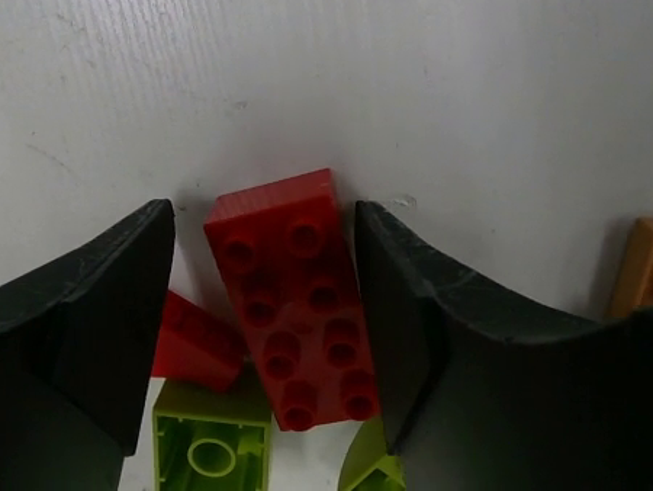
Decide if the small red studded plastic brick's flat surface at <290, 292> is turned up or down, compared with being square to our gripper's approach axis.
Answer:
up
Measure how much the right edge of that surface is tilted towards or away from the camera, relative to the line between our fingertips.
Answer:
towards by 4 degrees
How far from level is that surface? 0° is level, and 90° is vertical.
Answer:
2 degrees
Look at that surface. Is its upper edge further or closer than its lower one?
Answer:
closer
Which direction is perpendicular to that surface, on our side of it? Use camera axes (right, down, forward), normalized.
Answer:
x=0.00, y=0.44, z=-0.90
